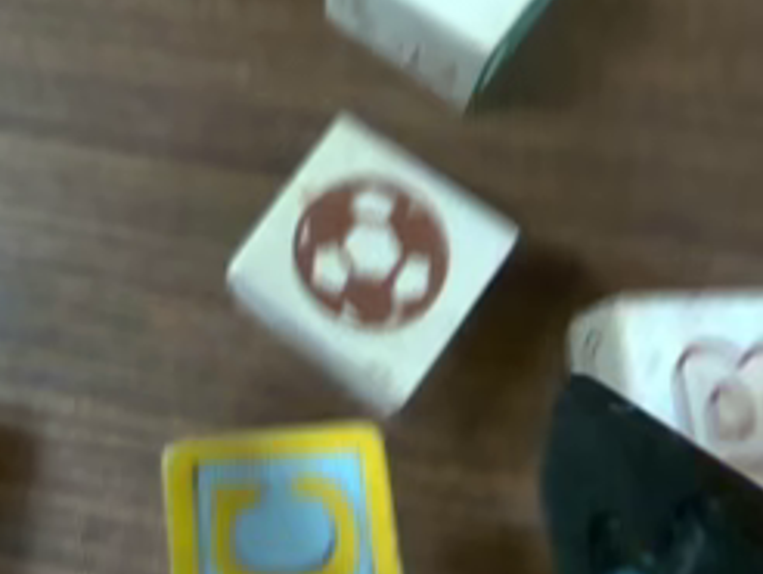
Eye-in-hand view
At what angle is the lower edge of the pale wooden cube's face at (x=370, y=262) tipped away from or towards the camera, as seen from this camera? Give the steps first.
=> Normal (right, down, forward): x=0.04, y=-0.17, z=-0.98
Result: Towards the camera by 11°.
